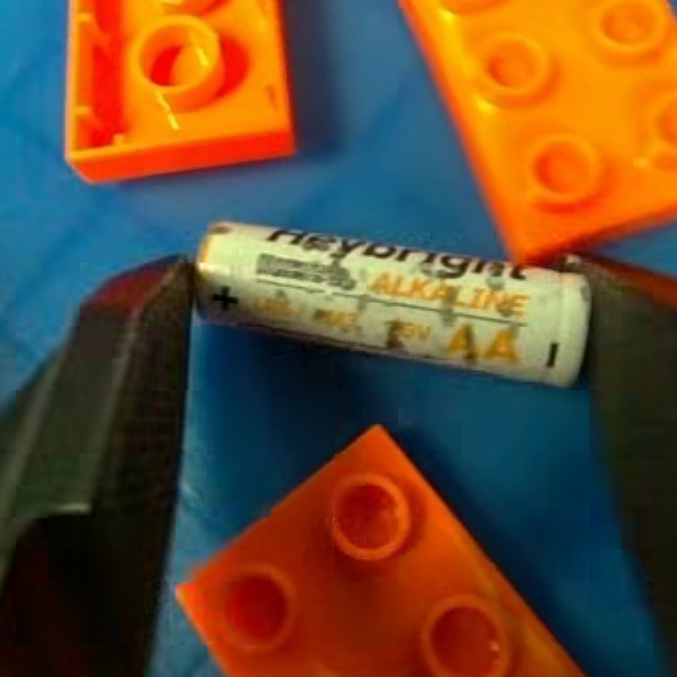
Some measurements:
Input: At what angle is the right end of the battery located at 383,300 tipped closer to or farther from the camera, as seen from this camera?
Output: 3° closer to the camera
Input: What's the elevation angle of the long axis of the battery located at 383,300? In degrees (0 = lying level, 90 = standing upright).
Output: 0°
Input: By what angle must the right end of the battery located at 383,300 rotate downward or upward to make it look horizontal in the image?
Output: turn it 10° upward
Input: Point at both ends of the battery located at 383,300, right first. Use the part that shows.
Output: 585,336 and 196,266
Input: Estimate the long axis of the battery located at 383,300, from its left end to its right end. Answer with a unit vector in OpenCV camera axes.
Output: [0.98, 0.18, -0.09]
